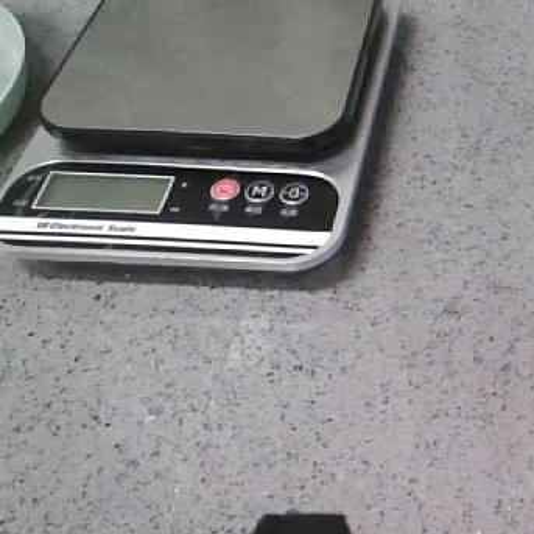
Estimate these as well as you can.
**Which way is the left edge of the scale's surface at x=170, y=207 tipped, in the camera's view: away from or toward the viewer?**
Away from the viewer.

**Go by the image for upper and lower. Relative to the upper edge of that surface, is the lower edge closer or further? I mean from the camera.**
Closer.

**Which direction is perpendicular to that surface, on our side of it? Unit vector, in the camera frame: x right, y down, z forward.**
(-0.26, -0.54, -0.80)

